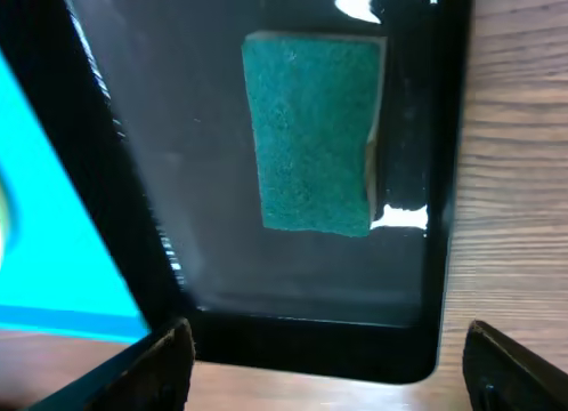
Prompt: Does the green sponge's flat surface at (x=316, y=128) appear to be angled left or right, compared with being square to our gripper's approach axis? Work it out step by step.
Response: Normal (right, down, forward): x=-0.27, y=0.56, z=-0.79
Fingers: x=0.11, y=-0.42, z=0.90
Result: left

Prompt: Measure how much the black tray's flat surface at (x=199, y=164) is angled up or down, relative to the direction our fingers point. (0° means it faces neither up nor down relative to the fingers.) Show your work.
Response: Normal (right, down, forward): x=-0.29, y=0.53, z=-0.80
Fingers: x=0.11, y=-0.42, z=0.90
Result: down by 8°

